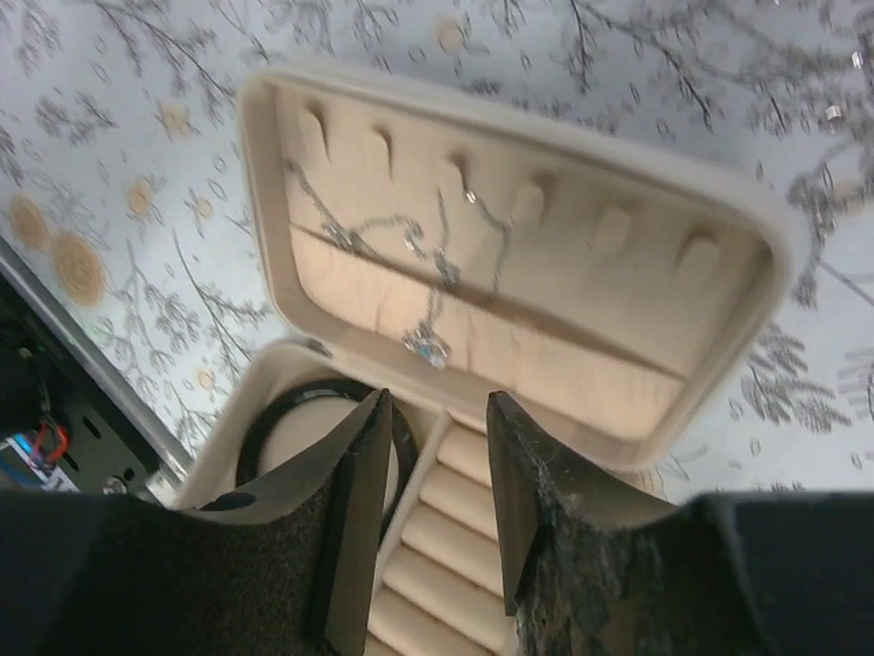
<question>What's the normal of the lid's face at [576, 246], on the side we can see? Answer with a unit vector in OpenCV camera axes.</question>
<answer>[-0.46, 0.55, -0.70]</answer>
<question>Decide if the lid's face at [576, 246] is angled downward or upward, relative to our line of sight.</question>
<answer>down</answer>
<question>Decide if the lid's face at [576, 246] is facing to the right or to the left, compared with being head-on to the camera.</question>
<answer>left</answer>
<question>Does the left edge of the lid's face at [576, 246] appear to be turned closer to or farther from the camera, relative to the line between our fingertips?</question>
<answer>farther</answer>
